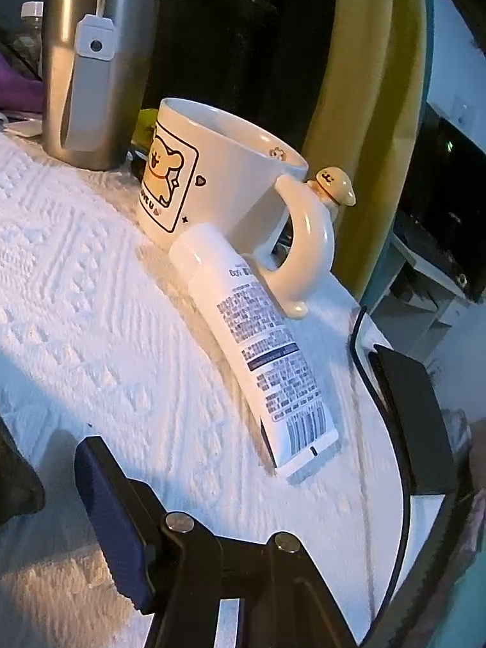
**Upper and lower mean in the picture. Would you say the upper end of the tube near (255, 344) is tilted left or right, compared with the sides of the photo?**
Left

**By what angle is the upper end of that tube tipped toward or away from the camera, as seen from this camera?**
15° away

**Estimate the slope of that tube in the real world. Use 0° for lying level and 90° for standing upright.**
11°

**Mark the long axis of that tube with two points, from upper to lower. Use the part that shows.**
(189, 228) and (303, 468)

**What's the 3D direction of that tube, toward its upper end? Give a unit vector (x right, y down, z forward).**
x=-0.47, y=-0.84, z=0.29

